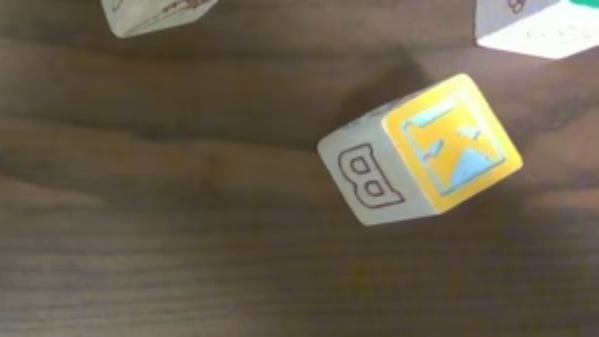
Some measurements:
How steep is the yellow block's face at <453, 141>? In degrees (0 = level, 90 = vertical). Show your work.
Normal (right, down, forward): x=0.50, y=-0.20, z=-0.84
Up: x=0.52, y=-0.19, z=-0.84
Result: 1°.
